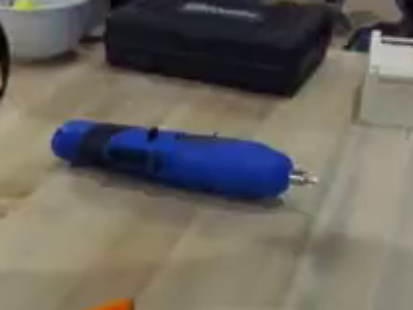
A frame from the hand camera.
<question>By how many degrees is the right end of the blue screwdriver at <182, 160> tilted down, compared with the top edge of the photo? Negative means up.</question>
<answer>9</answer>
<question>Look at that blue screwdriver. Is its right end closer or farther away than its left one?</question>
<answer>Closer</answer>
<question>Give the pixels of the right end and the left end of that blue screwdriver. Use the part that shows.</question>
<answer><315, 182> and <52, 139></answer>
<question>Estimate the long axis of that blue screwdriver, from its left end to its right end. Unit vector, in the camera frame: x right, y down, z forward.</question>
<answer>(0.95, 0.16, -0.26)</answer>
